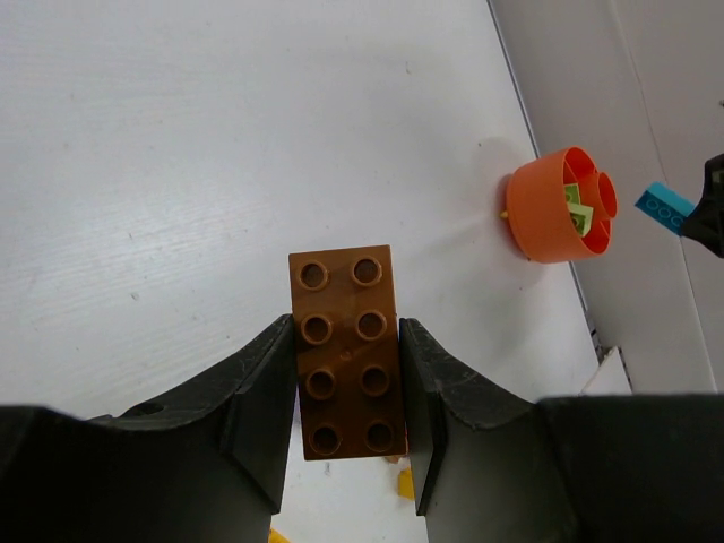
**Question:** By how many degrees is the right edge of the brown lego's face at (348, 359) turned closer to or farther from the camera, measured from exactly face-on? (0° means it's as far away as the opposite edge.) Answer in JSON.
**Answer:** {"direction": "closer", "degrees": 5}

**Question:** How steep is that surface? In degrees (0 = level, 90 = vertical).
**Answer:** 45°.

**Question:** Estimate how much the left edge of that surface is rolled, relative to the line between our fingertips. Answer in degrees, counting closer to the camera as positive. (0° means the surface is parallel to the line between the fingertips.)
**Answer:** -3

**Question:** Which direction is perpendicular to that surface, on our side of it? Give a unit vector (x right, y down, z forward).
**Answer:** [-0.06, -0.08, -0.99]

